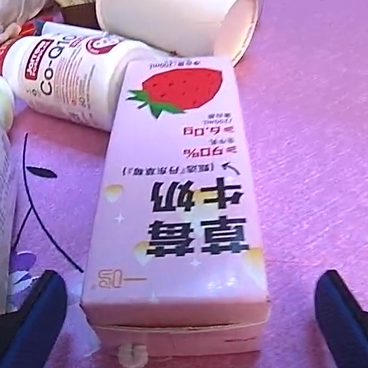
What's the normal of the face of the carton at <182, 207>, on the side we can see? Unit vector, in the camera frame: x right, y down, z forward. [-0.08, -0.69, -0.72]
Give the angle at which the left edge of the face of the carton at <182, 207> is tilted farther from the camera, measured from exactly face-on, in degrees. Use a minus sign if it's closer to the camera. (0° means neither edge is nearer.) 6
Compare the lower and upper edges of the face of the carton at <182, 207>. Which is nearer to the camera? lower
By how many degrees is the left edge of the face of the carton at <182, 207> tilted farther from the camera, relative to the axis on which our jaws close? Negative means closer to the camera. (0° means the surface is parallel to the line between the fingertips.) 4
